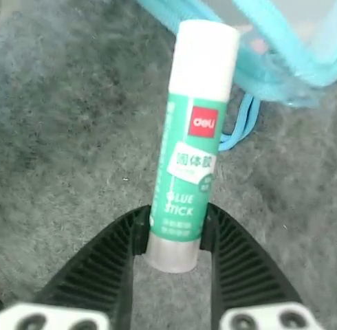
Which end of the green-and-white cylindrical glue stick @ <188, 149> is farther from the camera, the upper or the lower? Lower.
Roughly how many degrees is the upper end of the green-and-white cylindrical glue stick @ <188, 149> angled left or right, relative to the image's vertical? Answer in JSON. {"direction": "right", "degrees": 10}
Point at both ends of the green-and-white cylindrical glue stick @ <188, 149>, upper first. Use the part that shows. <210, 21> and <167, 272>
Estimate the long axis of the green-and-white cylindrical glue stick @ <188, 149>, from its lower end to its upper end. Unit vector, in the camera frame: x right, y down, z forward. [0.15, -0.96, -0.22]
